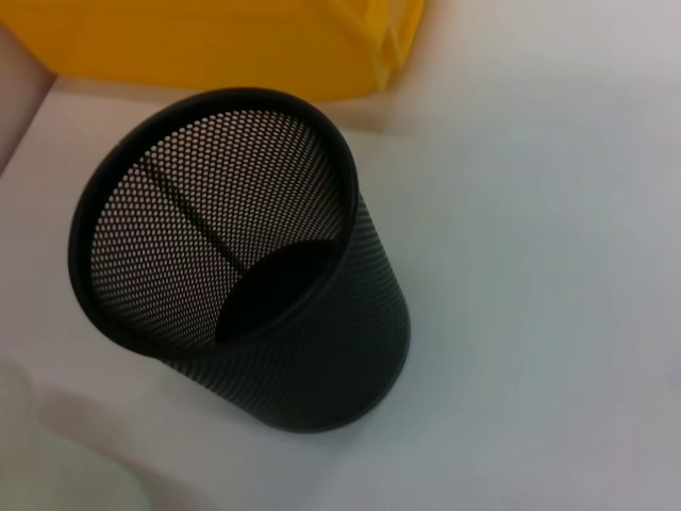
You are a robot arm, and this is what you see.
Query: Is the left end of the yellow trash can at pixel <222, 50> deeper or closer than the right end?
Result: deeper
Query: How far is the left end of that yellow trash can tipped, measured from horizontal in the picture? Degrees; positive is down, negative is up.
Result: -1
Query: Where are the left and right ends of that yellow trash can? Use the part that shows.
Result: <3, 45> and <419, 55>
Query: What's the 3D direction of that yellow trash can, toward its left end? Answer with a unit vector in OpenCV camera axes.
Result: [-0.87, -0.17, 0.46]
